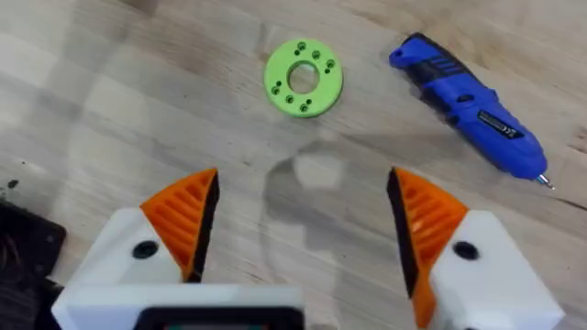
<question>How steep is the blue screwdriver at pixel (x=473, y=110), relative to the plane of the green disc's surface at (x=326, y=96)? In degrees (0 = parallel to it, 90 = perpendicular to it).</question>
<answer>3 deg</answer>
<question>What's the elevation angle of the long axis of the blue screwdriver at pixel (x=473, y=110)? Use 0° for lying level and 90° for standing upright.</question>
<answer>2 deg</answer>
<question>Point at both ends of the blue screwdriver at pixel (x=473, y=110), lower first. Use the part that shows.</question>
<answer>(x=552, y=190) and (x=404, y=40)</answer>
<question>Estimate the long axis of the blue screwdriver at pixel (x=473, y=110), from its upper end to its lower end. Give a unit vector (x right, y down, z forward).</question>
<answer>[0.68, 0.73, -0.05]</answer>
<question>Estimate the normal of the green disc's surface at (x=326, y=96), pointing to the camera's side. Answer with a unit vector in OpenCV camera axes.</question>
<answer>[-0.08, 0.07, -0.99]</answer>
